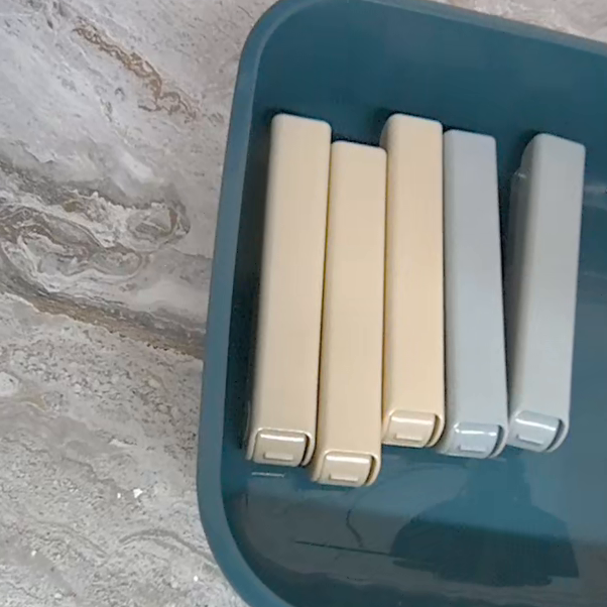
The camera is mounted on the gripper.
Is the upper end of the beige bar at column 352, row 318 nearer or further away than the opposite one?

further away

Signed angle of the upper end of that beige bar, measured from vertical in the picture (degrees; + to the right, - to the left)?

2

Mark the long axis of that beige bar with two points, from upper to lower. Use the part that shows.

column 357, row 142 and column 347, row 486

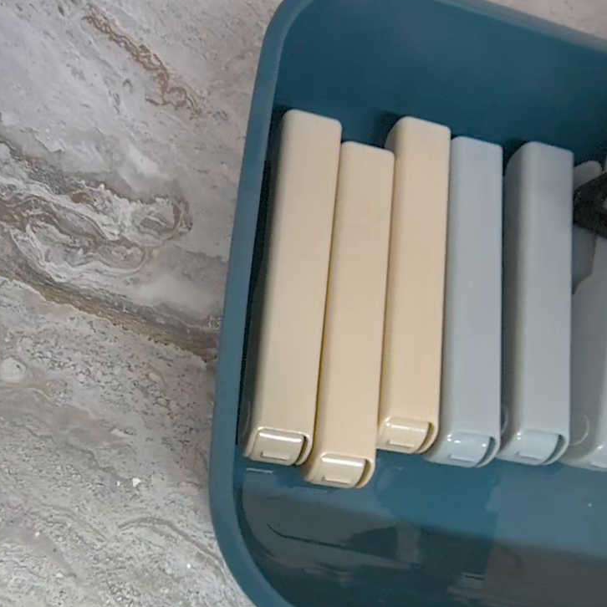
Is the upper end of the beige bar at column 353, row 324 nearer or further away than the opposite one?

further away

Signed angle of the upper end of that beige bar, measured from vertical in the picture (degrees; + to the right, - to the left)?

5

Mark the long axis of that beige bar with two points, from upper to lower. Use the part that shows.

column 369, row 143 and column 339, row 486

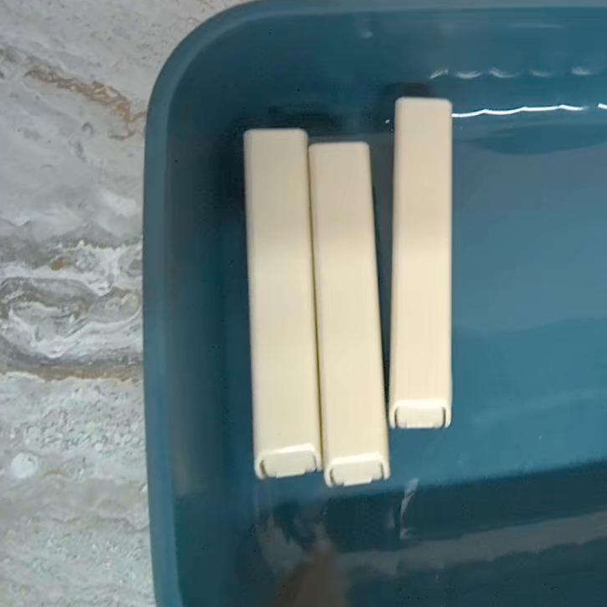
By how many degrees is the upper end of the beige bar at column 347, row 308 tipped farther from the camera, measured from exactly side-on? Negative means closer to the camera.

4

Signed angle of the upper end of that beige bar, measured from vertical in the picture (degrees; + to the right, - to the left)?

-4

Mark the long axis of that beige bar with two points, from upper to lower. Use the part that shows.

column 335, row 142 and column 360, row 483

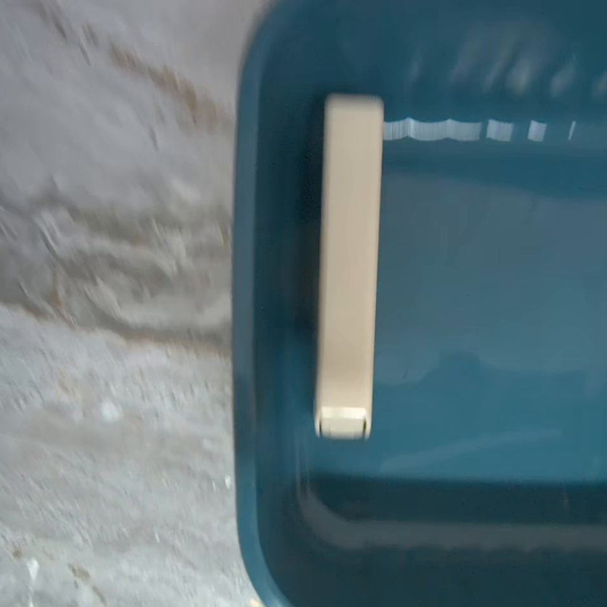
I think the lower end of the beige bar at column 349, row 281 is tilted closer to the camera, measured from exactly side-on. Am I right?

yes

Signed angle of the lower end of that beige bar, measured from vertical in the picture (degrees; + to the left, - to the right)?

1

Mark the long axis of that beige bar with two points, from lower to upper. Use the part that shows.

column 345, row 438 and column 353, row 95

